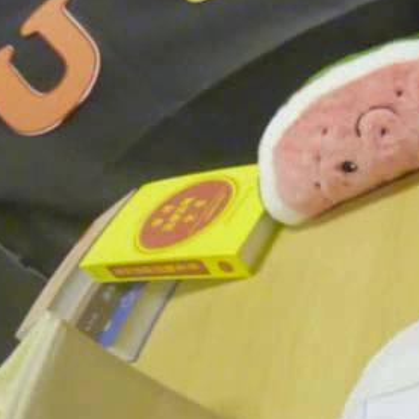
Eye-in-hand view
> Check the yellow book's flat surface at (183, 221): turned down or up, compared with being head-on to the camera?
up
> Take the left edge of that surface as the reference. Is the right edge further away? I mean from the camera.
no
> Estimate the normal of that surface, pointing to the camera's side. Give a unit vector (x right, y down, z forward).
(-0.47, -0.72, -0.52)
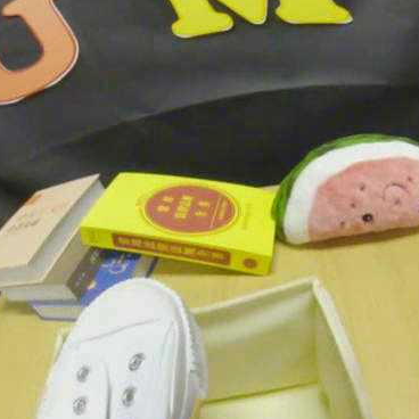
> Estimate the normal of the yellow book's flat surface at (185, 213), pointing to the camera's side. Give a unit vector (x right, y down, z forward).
(0.04, -0.79, -0.62)
